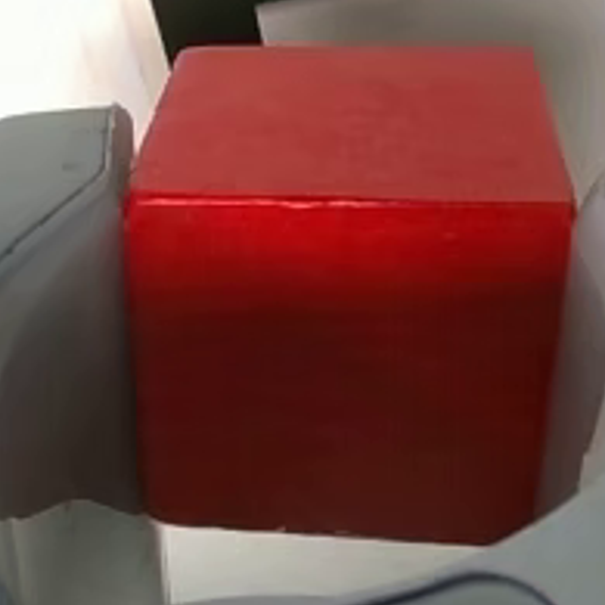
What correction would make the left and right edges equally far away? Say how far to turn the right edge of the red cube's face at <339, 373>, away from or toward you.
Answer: Turn it away from me by 2 degrees
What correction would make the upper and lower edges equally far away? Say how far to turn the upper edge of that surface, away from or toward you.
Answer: Turn it away from me by 32 degrees
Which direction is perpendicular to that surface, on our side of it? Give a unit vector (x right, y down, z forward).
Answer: (-0.05, 0.48, -0.87)
